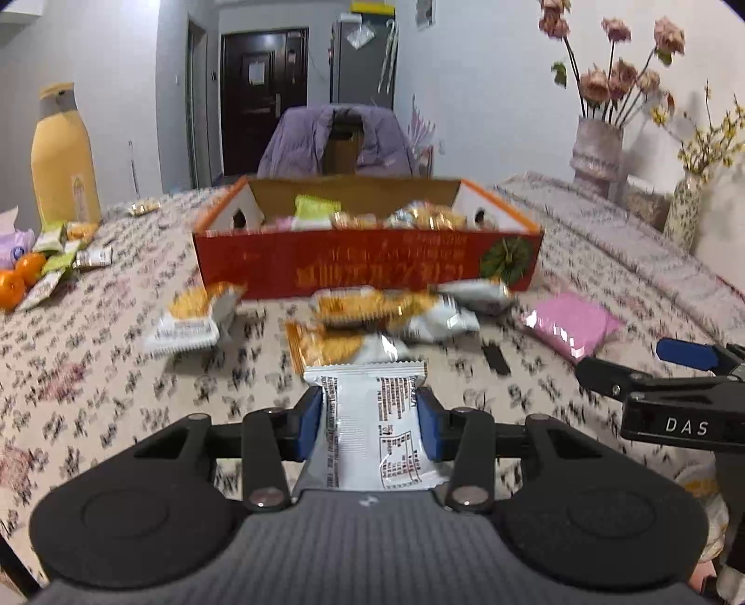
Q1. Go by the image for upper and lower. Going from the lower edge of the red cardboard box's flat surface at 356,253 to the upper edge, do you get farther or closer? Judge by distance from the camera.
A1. closer

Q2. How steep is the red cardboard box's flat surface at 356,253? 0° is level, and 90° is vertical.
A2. 86°

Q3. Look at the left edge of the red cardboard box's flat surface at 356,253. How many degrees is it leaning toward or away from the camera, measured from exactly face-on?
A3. 6° toward

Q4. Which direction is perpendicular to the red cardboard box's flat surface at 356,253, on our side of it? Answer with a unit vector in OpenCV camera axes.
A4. x=0.13, y=0.57, z=-0.81

